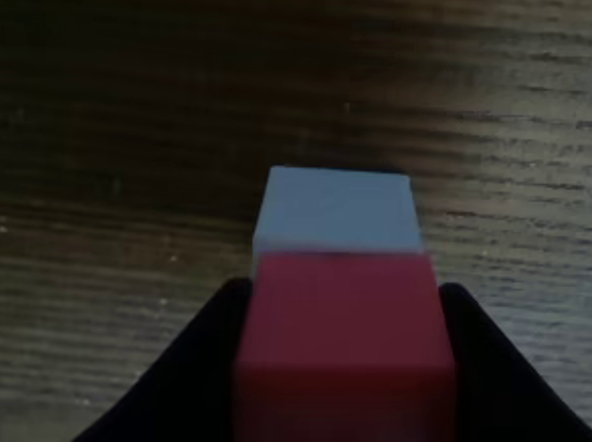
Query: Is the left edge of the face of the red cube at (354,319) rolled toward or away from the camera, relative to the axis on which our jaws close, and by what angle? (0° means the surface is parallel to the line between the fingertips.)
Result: 5 degrees toward the camera
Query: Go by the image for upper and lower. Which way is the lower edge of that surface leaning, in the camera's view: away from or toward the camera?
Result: toward the camera
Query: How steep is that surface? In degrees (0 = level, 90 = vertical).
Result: 86 degrees
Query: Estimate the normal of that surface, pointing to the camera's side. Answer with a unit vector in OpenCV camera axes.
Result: [0.05, -0.85, -0.53]
